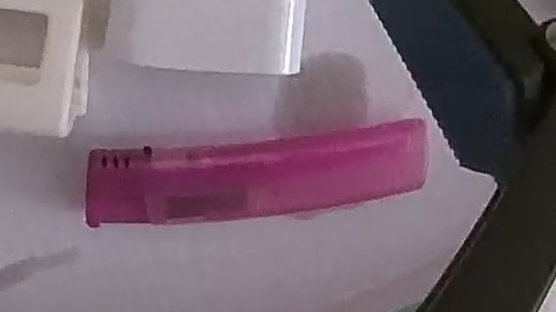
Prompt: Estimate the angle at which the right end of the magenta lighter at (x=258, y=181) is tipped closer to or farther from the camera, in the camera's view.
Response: farther by 7°

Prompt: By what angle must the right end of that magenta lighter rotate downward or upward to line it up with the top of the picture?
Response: turn it down by 6°

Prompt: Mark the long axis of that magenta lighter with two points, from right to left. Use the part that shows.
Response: (x=429, y=154) and (x=85, y=187)

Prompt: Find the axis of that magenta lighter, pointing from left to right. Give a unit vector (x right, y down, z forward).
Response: (0.99, -0.07, 0.15)

